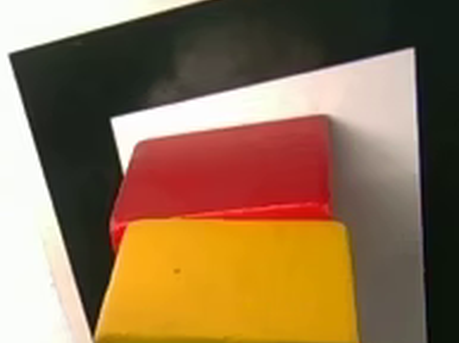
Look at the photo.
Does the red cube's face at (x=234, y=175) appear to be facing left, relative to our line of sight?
Yes.
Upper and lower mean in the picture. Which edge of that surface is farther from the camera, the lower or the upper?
The upper edge.
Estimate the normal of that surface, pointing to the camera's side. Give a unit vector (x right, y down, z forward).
[-0.10, -0.90, -0.42]
